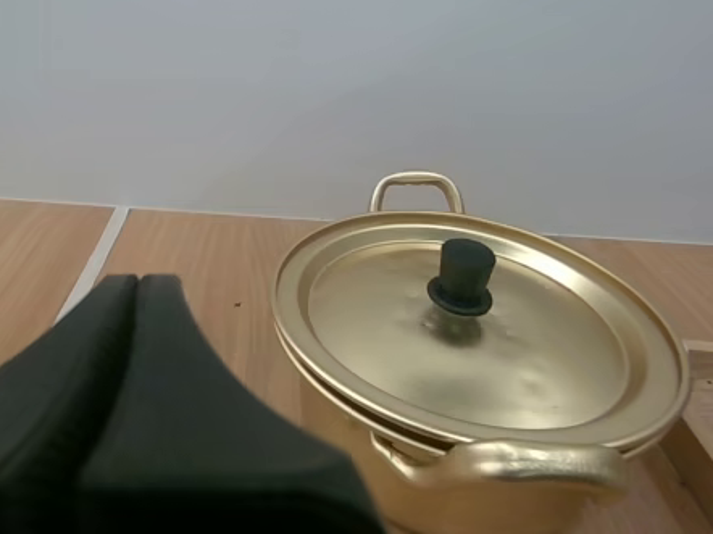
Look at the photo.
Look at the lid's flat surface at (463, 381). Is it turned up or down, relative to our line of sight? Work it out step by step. Normal (right, down, forward): x=0.10, y=-0.86, z=-0.50
Result: Up
